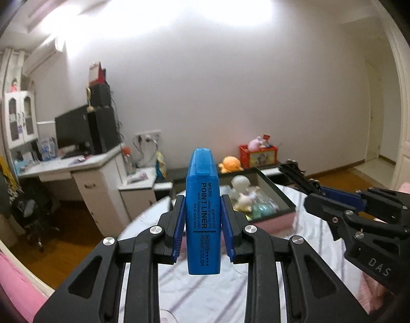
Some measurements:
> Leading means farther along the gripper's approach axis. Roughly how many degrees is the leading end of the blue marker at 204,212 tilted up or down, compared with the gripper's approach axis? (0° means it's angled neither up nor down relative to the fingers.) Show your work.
Ends: upper 204,148; lower 203,274
Axis, lower to upper (right, down, forward): (0.00, -0.87, 0.49)
Fingers: (-0.03, -0.28, 0.96)
Result: 45° up.
